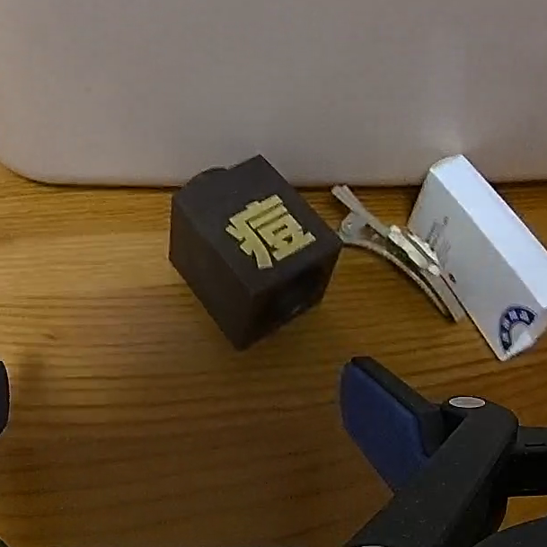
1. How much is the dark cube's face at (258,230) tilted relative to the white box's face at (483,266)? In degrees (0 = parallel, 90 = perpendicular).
83 degrees
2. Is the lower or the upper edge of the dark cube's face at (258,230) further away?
upper
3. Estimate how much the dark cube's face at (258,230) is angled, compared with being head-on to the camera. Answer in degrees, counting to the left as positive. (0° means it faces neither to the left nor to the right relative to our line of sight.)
-7
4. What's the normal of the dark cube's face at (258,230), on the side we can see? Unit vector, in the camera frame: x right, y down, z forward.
(0.12, -0.54, -0.83)
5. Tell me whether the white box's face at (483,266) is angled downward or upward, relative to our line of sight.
down
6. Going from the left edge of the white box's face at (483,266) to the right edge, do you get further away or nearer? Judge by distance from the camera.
nearer
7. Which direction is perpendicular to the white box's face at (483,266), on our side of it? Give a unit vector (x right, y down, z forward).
(-0.84, 0.28, -0.45)
